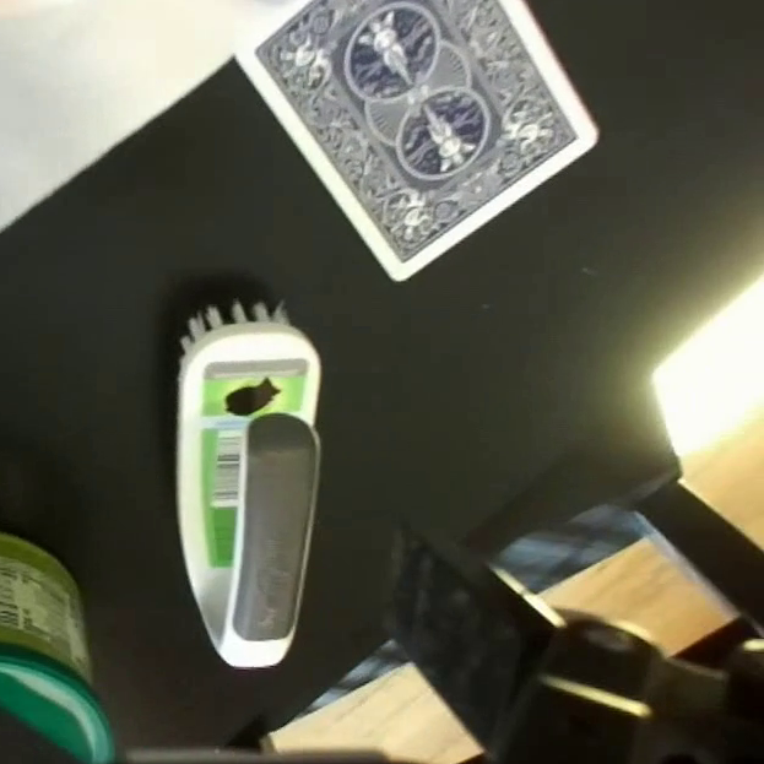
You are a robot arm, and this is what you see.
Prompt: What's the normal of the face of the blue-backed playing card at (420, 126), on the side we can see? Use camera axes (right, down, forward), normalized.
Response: (0.35, 0.44, -0.83)

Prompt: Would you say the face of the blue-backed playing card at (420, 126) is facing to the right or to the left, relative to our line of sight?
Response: right

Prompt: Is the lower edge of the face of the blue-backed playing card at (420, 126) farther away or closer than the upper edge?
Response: farther away

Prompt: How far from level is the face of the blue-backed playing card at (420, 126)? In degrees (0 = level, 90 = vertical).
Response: 0 deg

